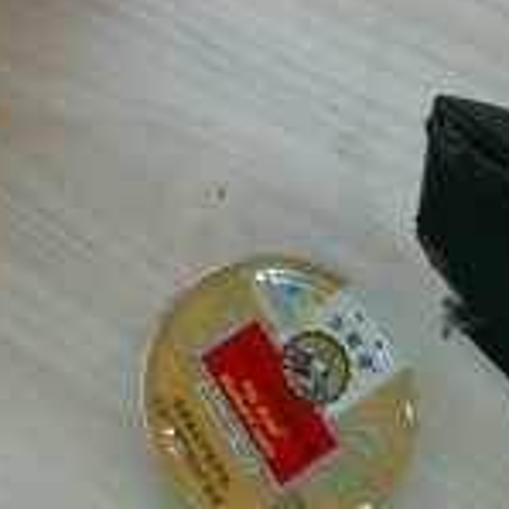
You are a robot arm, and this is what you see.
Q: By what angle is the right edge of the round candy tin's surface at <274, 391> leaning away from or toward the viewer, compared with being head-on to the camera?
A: Away from the viewer by 7 degrees
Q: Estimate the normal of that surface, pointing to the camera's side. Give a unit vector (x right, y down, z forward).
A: (0.10, -0.14, -0.99)
